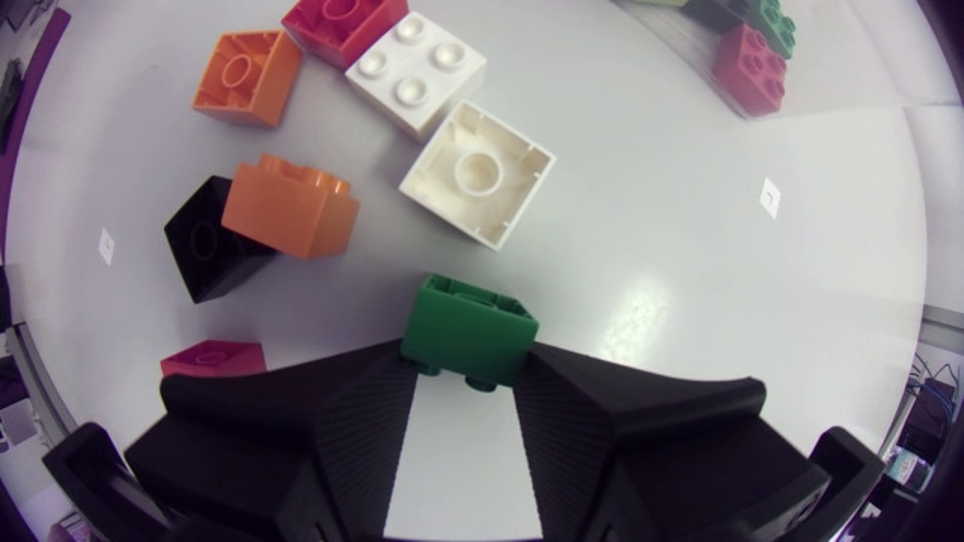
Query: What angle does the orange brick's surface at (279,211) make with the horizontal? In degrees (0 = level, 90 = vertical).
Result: 1 deg
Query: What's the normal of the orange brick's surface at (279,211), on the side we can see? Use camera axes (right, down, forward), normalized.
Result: x=0.08, y=0.09, z=-0.99
